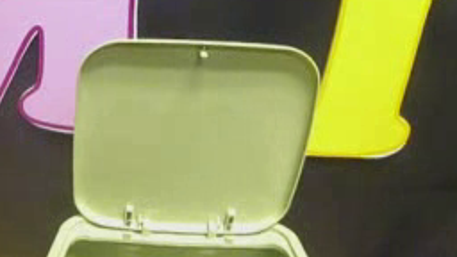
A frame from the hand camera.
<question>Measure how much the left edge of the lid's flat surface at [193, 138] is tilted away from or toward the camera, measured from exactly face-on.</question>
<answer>4° toward</answer>
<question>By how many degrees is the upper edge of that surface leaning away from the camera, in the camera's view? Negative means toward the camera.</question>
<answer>-29</answer>
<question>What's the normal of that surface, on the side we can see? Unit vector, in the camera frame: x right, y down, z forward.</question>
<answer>[0.11, 0.46, -0.88]</answer>
